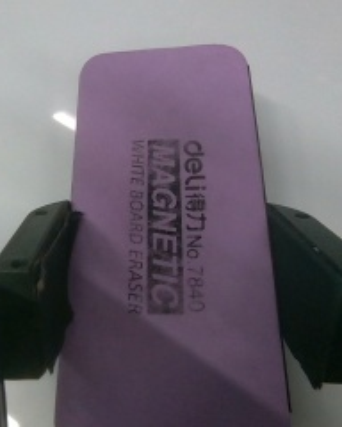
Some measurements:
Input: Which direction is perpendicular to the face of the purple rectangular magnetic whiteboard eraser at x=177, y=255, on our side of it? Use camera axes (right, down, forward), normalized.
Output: [-0.01, -0.33, -0.94]
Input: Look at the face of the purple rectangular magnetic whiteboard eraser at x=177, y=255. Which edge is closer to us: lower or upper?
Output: Lower.
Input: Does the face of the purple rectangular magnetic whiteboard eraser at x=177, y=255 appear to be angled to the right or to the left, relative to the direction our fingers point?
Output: Left.
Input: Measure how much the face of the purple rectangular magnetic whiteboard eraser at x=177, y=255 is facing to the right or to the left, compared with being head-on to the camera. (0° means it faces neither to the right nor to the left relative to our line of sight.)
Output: 0°.
